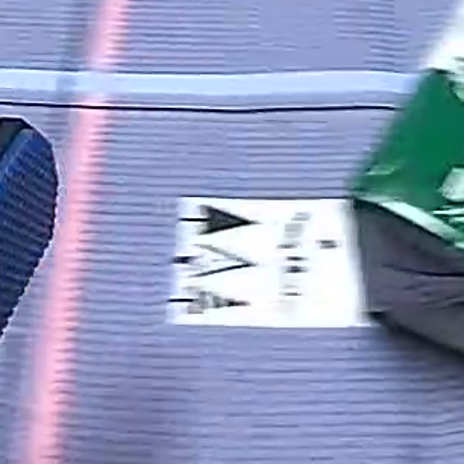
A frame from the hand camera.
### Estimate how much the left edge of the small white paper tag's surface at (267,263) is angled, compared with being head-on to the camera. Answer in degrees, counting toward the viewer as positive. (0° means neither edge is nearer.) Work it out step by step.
Normal (right, down, forward): (-0.10, -0.47, -0.87)
Result: -5

